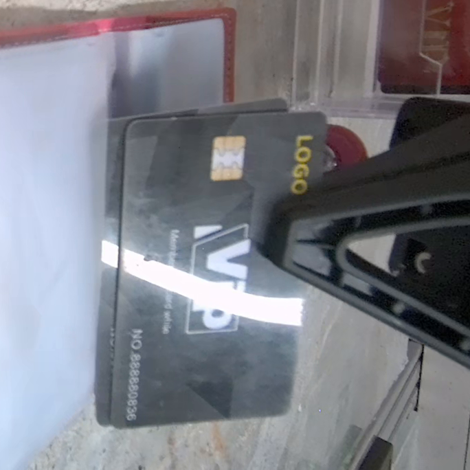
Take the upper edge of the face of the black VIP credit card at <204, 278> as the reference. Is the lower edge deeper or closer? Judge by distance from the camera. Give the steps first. Normal (right, down, forward): [0.63, 0.36, -0.68]
Result: Deeper
